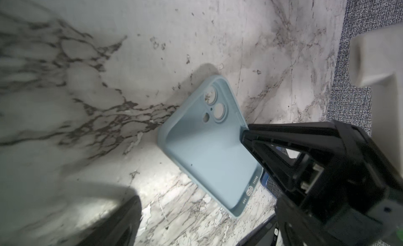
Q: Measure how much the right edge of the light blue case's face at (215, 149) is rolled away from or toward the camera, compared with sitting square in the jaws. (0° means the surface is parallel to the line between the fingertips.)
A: 39° away from the camera
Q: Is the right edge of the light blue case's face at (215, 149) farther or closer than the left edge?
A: farther
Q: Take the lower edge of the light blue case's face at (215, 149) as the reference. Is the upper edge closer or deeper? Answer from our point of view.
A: closer
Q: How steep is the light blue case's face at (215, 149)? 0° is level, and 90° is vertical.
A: 1°
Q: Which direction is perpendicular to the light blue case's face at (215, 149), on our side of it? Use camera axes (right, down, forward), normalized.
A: [0.61, 0.18, -0.77]
